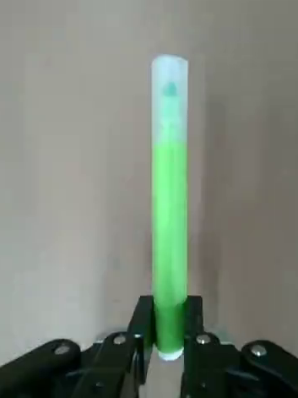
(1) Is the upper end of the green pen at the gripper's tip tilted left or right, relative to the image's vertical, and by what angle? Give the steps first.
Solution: Ends: upper (170, 55); lower (170, 359)
Result: 0 degrees
